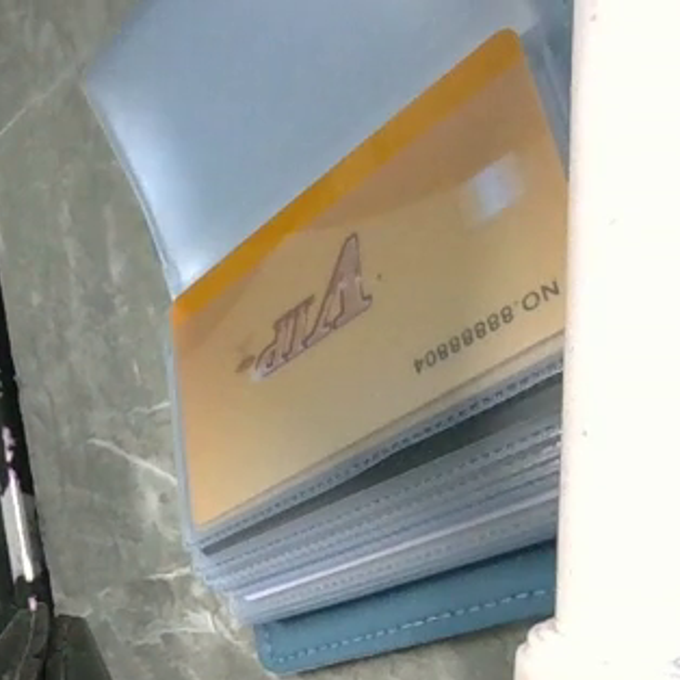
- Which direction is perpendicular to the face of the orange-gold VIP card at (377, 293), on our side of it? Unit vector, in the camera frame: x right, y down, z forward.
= x=-0.66, y=-0.28, z=-0.70
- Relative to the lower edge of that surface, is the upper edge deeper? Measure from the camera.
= Yes
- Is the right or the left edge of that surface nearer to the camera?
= Right
